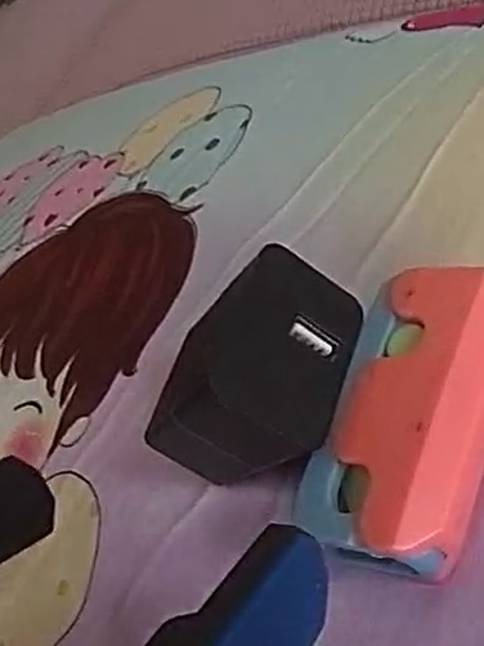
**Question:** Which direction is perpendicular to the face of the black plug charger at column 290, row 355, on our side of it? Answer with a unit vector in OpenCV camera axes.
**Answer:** [0.41, -0.35, -0.84]

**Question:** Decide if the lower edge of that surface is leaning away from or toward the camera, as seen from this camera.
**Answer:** Toward the camera.

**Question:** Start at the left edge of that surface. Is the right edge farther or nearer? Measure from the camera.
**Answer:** Farther.

